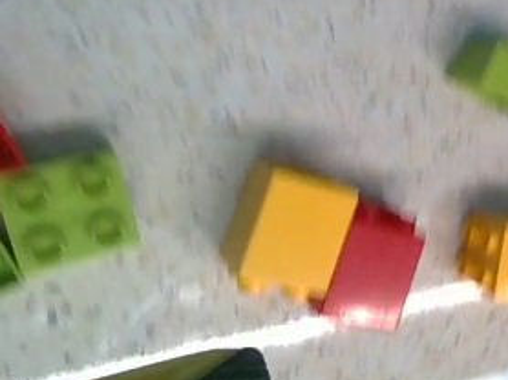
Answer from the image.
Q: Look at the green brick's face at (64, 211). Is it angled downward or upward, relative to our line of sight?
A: Down.
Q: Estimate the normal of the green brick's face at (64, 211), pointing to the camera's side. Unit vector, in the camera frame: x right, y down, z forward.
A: (0.21, 0.19, -0.96)
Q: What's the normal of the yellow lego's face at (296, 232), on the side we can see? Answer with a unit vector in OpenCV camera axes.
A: (0.18, 0.17, -0.97)
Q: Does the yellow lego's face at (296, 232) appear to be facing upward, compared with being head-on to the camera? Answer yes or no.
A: No.
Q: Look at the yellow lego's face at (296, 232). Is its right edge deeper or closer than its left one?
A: Deeper.
